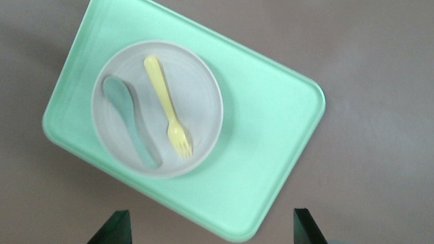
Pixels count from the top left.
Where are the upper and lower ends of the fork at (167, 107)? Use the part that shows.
(149, 55) and (185, 158)
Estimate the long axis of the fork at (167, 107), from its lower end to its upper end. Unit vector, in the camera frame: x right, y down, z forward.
(-0.32, -0.94, -0.08)
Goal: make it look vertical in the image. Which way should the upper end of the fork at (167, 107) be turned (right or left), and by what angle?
Turn it 20° right.
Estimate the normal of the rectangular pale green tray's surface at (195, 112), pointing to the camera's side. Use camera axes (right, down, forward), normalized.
(-0.16, 0.11, -0.98)
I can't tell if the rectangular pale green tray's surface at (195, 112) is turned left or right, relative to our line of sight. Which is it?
Left.
